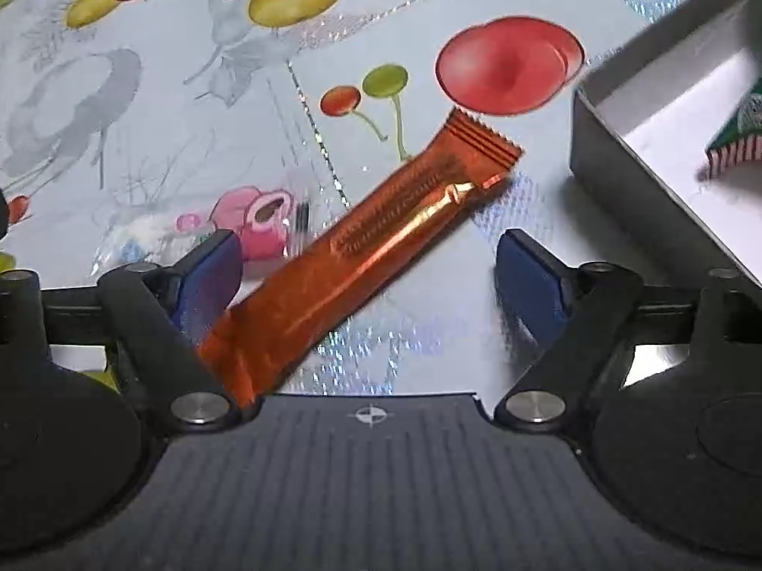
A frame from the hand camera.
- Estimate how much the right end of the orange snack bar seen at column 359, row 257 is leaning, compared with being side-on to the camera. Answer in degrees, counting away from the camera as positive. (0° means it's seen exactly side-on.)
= 7
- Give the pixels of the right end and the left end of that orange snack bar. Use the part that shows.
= column 500, row 127 and column 214, row 379
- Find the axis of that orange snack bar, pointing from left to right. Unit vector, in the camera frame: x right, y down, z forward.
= (0.73, -0.67, 0.11)
